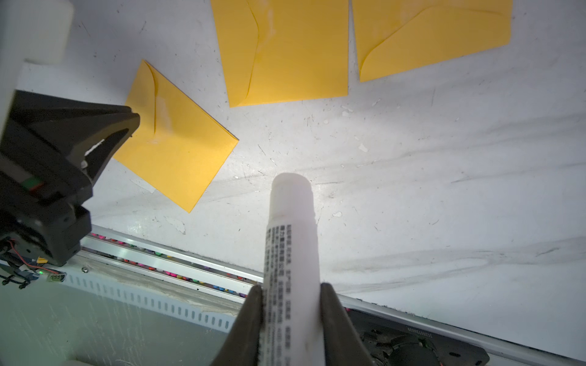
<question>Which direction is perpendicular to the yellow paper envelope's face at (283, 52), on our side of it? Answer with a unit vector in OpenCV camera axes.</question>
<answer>(-0.09, 0.41, -0.91)</answer>
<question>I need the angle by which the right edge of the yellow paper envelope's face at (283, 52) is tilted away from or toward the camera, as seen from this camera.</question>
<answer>7° toward.</answer>
